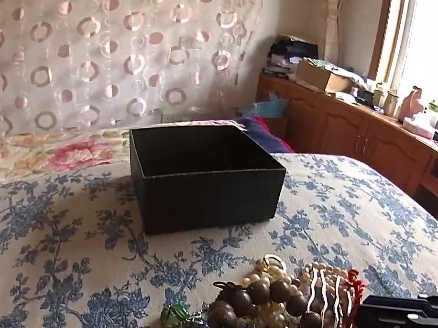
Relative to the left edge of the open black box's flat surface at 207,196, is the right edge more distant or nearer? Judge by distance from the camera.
More distant.
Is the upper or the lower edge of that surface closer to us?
The upper edge.
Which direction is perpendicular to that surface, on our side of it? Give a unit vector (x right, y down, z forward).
x=0.34, y=0.42, z=-0.84
